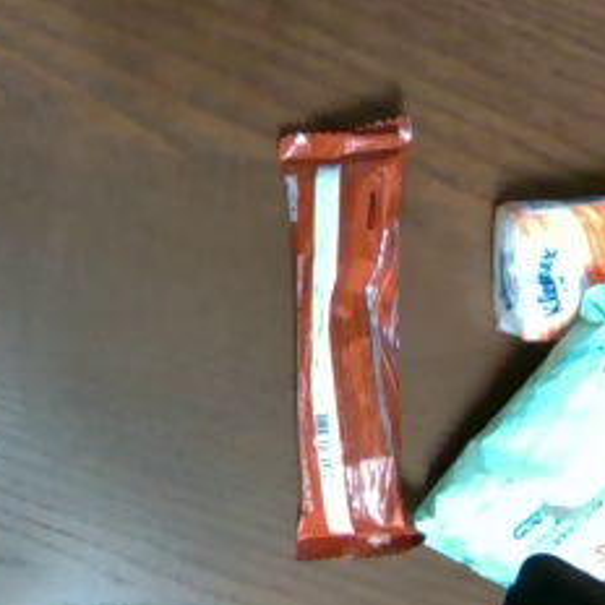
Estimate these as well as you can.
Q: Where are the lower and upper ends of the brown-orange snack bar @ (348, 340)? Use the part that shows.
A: (349, 562) and (346, 122)
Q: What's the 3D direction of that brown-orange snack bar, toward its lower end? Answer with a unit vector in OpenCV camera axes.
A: [0.02, 0.99, 0.15]
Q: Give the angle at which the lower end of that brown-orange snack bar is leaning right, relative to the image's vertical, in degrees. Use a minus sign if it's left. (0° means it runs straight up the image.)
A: 0
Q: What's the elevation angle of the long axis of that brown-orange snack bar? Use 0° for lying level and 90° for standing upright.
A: 3°
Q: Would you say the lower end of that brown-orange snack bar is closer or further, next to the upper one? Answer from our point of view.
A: further
